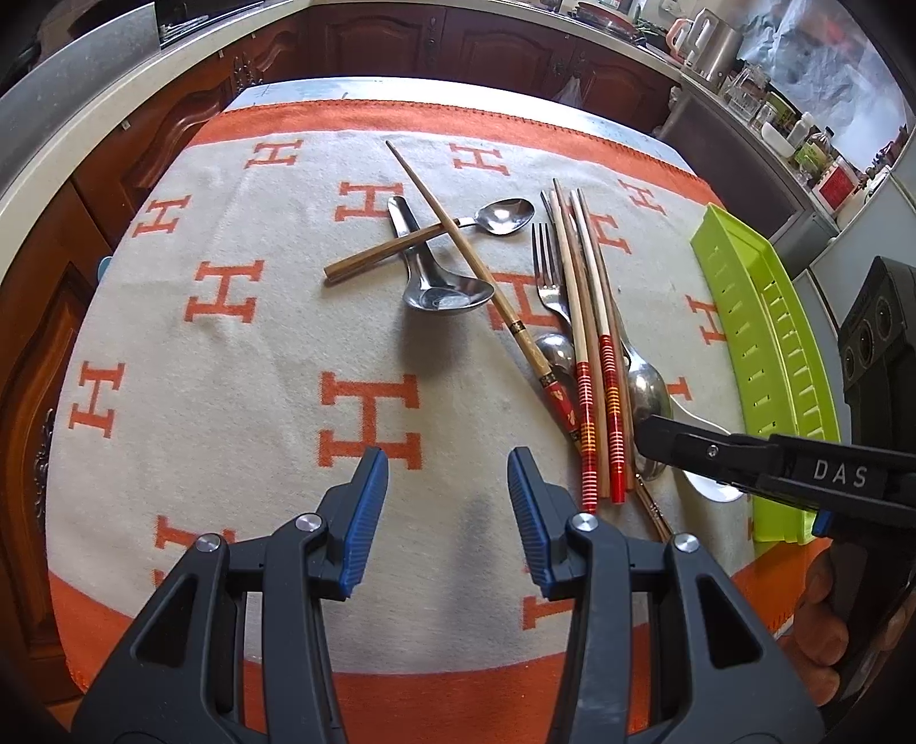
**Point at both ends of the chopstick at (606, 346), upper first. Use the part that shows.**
(573, 191) and (617, 503)

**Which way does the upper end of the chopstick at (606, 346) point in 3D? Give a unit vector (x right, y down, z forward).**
(0.09, -0.89, 0.45)

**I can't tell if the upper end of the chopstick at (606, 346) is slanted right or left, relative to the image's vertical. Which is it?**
left

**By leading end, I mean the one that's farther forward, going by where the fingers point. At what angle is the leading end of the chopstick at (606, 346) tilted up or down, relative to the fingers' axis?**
46 degrees up

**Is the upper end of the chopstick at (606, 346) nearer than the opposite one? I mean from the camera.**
no

